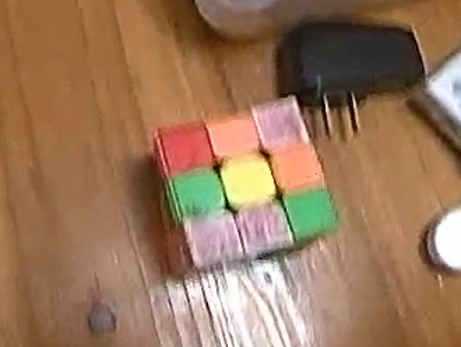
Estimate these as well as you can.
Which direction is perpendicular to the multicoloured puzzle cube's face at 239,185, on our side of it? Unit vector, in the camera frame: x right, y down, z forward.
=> x=0.14, y=-0.21, z=-0.97
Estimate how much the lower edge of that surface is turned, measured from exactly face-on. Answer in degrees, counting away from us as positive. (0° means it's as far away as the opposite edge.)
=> -11
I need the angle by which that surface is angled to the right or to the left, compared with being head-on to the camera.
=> 9 deg right
